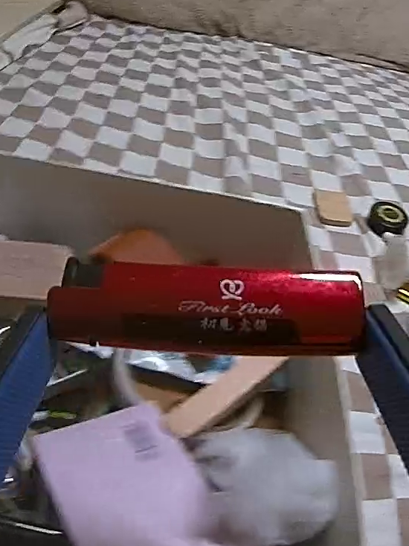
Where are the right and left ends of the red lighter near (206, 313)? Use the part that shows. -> (366, 317) and (46, 298)
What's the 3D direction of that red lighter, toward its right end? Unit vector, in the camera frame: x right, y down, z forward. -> [1.00, 0.06, -0.01]
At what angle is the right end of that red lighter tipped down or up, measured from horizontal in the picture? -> 4 degrees down
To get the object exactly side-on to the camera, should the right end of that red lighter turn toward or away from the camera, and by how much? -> 0 degrees
